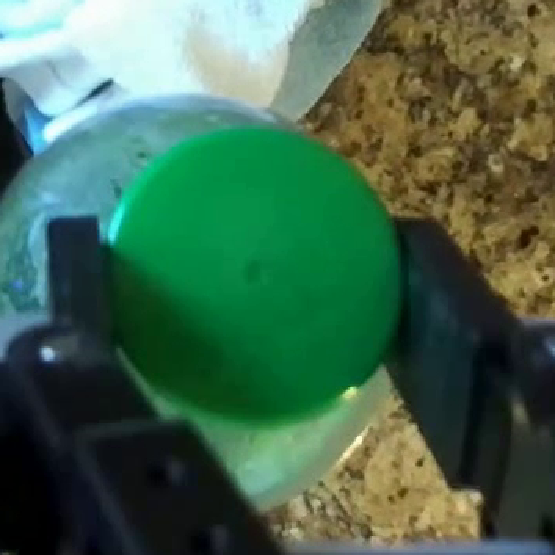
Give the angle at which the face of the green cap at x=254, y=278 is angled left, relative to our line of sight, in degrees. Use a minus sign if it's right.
-14
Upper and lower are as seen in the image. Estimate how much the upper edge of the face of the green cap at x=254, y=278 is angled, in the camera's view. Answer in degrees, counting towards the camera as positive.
-8
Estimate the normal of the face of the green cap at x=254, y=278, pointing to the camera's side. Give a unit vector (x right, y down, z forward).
[0.26, -0.14, -0.96]
